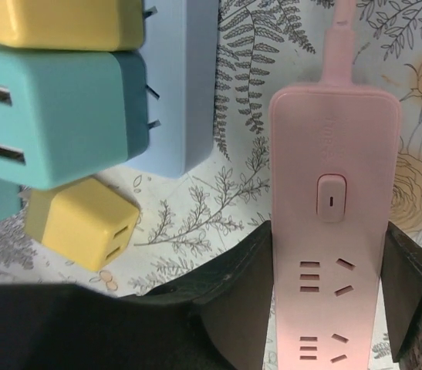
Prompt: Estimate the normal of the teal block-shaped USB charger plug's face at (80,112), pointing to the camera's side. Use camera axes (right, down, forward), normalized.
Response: x=0.85, y=0.22, z=-0.47

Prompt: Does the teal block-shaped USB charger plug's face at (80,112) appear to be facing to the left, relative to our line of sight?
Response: no

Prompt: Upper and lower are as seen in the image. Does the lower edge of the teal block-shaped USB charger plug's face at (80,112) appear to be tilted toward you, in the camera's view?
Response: no

